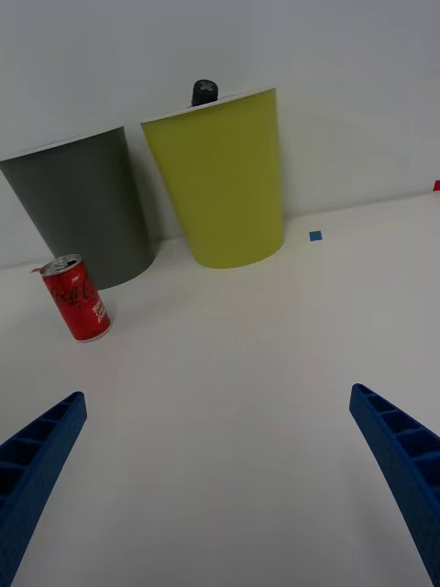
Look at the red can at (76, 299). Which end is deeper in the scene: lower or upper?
The lower end.
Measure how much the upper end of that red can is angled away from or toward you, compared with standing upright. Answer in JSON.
{"direction": "away", "degrees": 1}
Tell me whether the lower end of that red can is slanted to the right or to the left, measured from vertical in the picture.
Right.
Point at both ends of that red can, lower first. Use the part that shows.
(95, 338) and (57, 258)
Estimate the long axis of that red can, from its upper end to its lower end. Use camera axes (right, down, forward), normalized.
x=0.22, y=0.85, z=0.47
